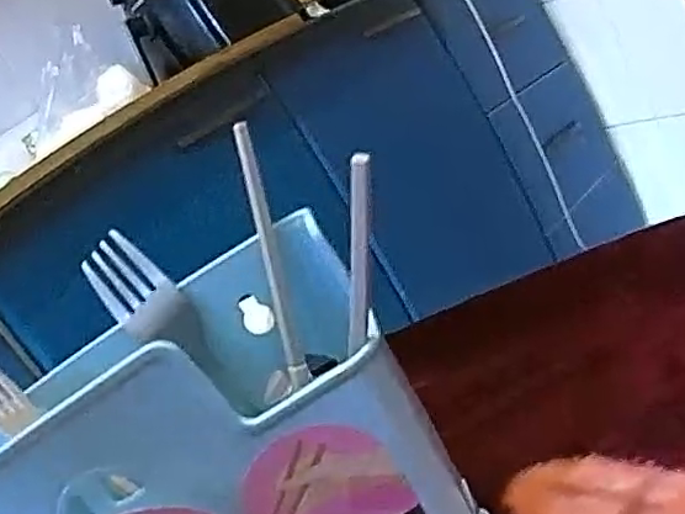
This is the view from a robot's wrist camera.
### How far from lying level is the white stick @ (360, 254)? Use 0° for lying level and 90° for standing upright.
54°.

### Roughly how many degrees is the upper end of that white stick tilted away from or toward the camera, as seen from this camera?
Toward the camera by 35°.

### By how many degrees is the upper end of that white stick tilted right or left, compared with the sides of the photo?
Right by 1°.

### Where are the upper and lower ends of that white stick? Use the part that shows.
(360, 153) and (358, 355)

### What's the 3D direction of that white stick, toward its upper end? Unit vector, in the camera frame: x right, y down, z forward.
(0.00, -0.82, -0.57)

